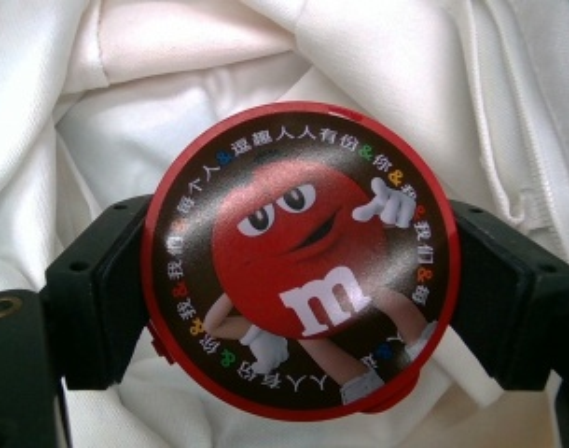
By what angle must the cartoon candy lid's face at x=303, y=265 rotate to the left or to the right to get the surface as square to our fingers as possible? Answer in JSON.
{"turn": "none", "degrees": 0}

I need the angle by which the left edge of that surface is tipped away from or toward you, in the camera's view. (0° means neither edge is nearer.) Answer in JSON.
{"direction": "toward", "degrees": 5}

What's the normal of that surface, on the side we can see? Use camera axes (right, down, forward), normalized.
x=0.04, y=-0.08, z=-1.00

